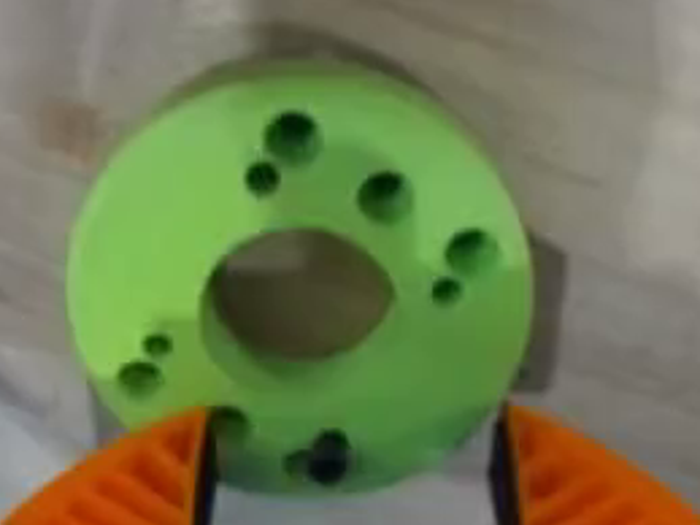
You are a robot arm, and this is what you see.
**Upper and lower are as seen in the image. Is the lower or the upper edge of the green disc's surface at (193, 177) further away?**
The lower edge

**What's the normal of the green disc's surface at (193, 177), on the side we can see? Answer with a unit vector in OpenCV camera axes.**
[0.01, 0.40, -0.92]

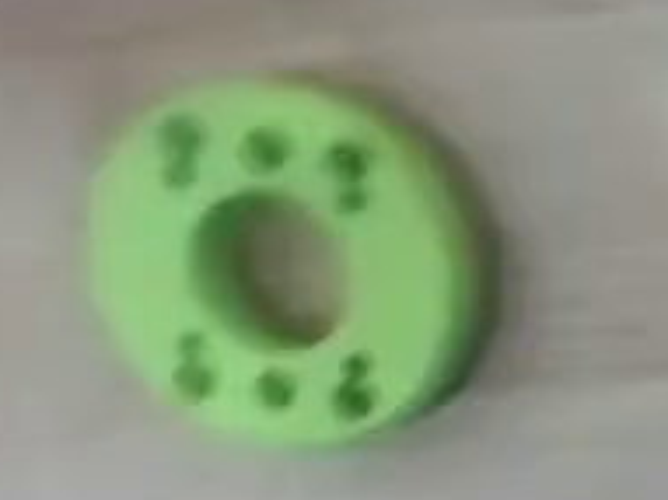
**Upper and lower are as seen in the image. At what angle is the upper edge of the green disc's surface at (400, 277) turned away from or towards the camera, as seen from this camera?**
Towards the camera by 7 deg

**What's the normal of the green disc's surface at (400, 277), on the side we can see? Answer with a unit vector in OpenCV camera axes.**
[-0.48, 0.09, -0.87]

